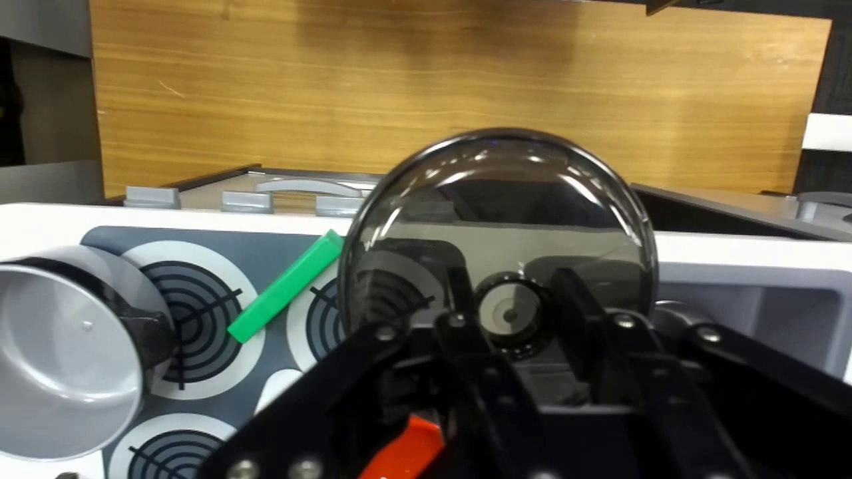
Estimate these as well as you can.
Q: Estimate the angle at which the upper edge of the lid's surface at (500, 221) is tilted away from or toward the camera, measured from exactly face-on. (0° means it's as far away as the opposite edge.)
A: 4 degrees toward the camera
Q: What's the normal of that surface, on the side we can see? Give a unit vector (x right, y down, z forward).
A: [-0.02, 0.10, -0.99]
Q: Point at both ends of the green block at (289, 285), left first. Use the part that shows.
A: (234, 336) and (340, 236)
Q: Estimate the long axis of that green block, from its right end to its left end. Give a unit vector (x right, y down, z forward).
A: [-0.73, 0.68, 0.05]
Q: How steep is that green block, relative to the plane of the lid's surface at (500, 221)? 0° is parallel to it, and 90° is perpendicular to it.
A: 2 degrees
